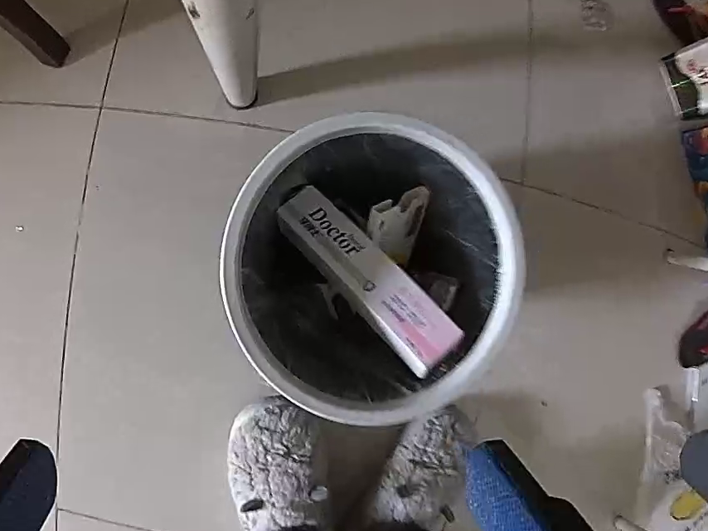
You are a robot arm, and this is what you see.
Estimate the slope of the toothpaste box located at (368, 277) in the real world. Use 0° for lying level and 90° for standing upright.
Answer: 25 deg
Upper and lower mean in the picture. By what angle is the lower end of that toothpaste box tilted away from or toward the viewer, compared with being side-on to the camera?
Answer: 16 deg toward
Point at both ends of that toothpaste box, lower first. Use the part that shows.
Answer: (446, 359) and (287, 198)
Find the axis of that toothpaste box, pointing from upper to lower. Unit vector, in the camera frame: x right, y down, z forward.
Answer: x=0.67, y=0.68, z=-0.29
